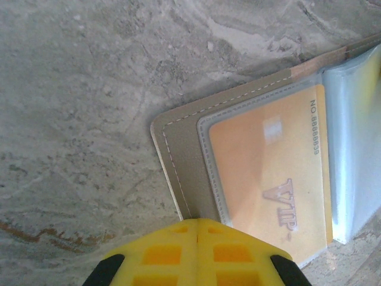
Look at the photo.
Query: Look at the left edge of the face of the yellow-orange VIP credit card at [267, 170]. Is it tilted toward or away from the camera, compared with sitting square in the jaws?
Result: toward
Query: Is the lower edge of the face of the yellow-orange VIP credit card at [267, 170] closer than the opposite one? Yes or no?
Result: no
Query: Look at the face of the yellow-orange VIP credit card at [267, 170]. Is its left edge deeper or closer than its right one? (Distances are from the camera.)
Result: closer
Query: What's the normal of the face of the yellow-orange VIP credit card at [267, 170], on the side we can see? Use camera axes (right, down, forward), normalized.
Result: [0.37, 0.19, -0.91]
